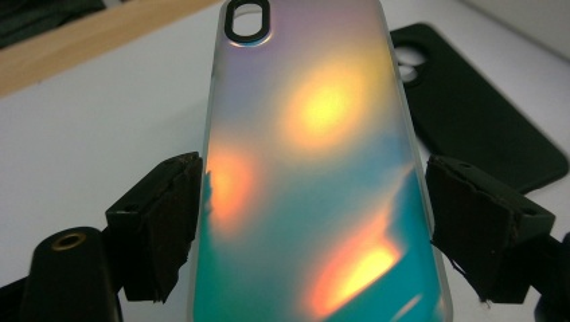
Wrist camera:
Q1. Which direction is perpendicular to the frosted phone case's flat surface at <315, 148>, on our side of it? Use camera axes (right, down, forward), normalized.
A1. [0.01, -0.40, -0.92]

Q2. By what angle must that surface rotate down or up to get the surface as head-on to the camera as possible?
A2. turn it 26° down

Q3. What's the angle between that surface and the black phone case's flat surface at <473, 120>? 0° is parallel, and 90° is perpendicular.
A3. 5°

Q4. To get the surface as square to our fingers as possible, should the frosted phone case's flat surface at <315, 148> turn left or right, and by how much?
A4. turn it 1° left

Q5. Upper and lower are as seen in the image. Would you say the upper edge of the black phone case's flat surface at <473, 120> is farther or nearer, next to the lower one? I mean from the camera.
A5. farther

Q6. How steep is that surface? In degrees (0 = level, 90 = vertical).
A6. 2°

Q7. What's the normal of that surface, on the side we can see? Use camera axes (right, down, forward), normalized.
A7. [-0.02, -0.47, -0.88]

